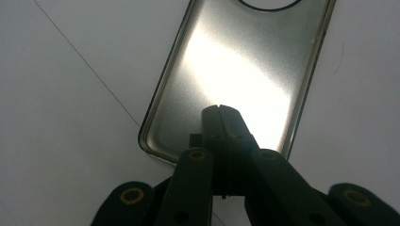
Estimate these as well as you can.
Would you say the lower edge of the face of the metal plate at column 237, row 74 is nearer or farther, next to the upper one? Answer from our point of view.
nearer
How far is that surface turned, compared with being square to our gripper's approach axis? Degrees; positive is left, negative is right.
6
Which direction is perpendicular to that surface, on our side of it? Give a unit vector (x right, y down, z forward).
(-0.08, -0.16, -0.98)
